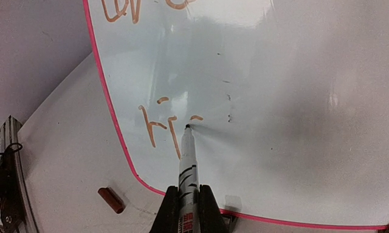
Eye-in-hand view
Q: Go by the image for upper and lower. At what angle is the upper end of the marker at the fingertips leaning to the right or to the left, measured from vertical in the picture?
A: To the left by 1°.
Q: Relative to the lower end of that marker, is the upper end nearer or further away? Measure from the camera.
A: Further away.
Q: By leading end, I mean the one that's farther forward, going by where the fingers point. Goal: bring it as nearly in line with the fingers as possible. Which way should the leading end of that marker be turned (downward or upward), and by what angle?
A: Turn it upward by 7°.
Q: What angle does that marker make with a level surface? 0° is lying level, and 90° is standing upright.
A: 29°.
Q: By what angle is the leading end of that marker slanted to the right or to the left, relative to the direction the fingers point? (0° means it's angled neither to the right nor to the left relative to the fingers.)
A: To the left by 1°.
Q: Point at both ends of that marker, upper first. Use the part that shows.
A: (187, 124) and (189, 232)
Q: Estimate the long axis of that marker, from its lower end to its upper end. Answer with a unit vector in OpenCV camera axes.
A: x=-0.04, y=-0.46, z=0.89
